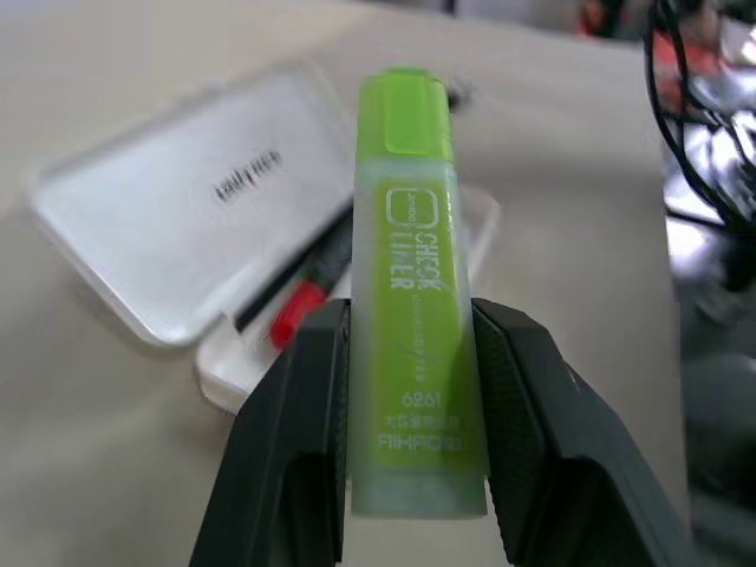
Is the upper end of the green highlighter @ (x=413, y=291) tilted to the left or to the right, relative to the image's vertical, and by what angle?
left by 2 degrees
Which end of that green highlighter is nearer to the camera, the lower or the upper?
lower
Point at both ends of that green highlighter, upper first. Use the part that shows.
(x=405, y=69) and (x=420, y=516)
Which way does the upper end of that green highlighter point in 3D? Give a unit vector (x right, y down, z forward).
(0.01, -0.86, 0.51)
